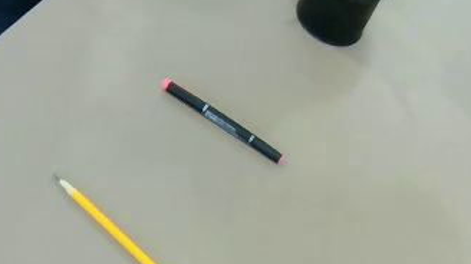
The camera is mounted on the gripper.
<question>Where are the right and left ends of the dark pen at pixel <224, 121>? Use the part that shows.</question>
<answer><284, 162> and <162, 82></answer>
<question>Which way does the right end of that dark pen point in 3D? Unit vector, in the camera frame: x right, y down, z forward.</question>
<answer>(0.83, 0.55, -0.09)</answer>
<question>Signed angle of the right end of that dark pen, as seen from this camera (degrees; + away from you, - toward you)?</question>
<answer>-7</answer>
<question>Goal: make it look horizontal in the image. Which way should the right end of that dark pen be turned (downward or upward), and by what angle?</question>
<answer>Turn it 33° up.</answer>
